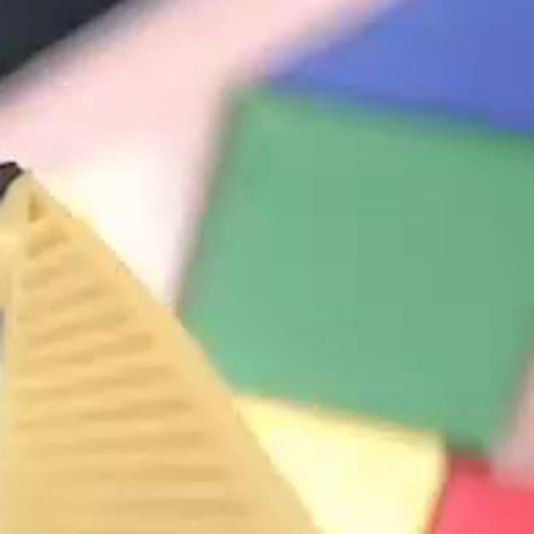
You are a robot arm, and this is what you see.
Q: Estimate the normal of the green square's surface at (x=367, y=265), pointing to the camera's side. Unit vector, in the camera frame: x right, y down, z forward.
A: (0.23, 0.38, -0.90)
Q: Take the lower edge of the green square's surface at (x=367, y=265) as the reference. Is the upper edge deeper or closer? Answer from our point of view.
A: Closer
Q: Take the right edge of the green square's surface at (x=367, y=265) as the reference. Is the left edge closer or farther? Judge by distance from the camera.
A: Closer
